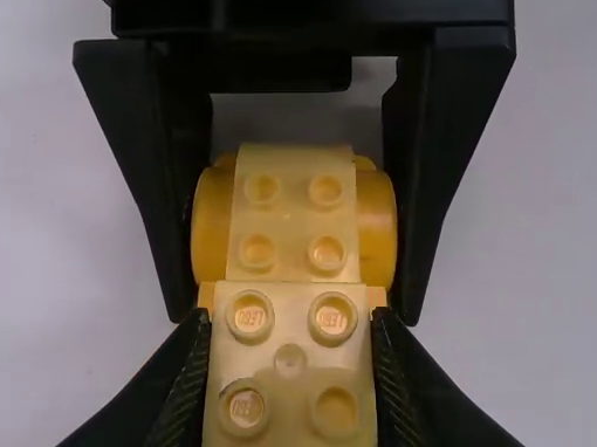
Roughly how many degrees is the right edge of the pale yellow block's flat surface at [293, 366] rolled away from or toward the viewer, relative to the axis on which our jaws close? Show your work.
Normal (right, down, forward): x=0.04, y=-0.41, z=-0.91
Line between the fingertips: x=1.00, y=-0.01, z=0.03
Result: Away from the viewer by 1 degree.
